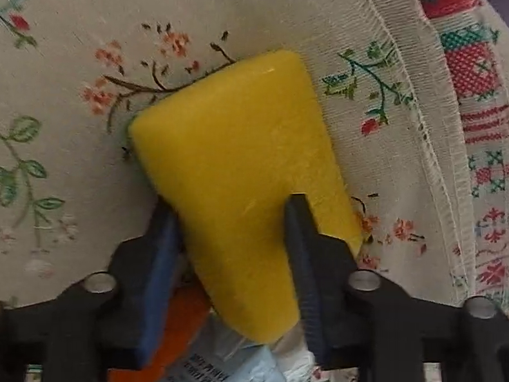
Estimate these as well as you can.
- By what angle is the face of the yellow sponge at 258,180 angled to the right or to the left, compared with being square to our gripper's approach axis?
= 32 degrees to the right.
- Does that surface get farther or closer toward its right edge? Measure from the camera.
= Farther.
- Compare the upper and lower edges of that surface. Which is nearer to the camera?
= The upper edge.
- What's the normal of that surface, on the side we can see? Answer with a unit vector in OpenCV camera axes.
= (0.57, 0.21, -0.79)
